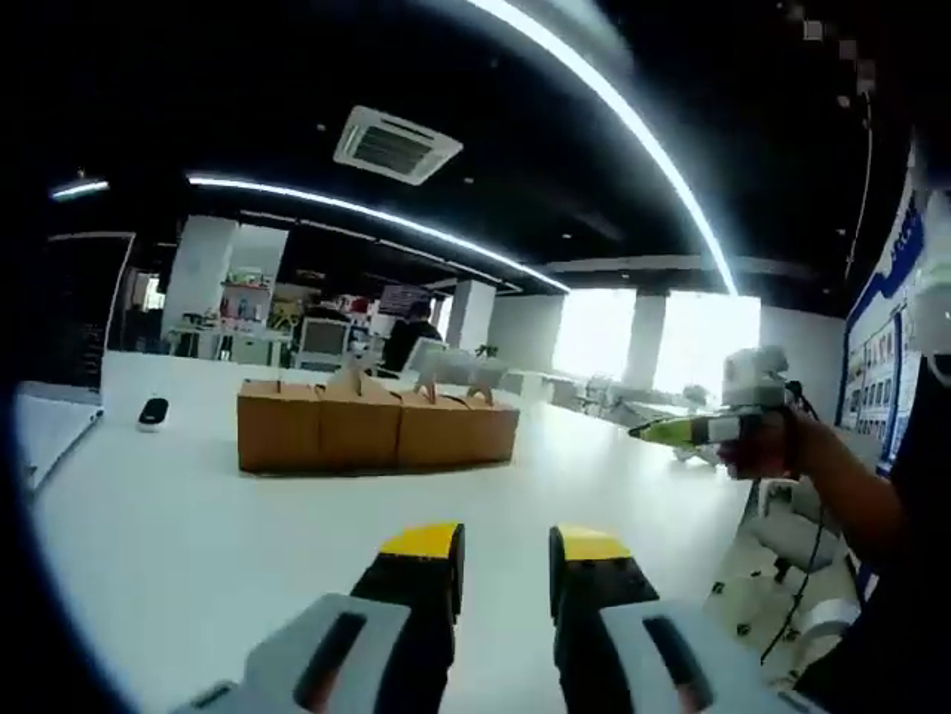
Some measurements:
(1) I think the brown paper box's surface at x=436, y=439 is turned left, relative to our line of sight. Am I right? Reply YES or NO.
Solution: NO
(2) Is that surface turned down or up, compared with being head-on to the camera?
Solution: Down
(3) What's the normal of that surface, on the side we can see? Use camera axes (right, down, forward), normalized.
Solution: [0.55, 0.13, -0.83]
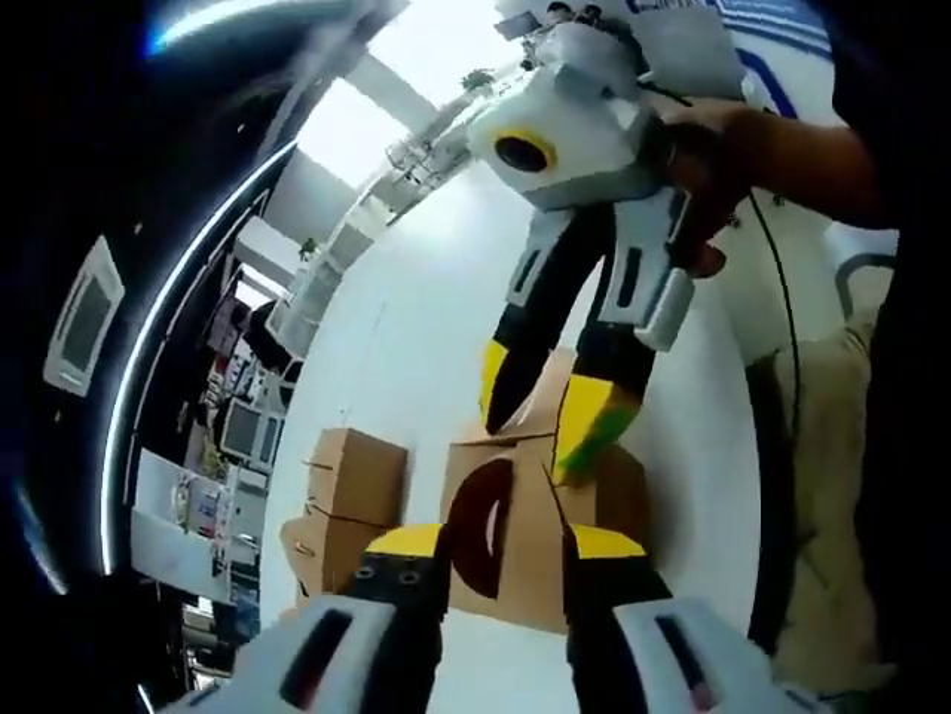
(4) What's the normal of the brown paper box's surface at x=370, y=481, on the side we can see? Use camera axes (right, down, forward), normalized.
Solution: [0.73, -0.19, -0.65]
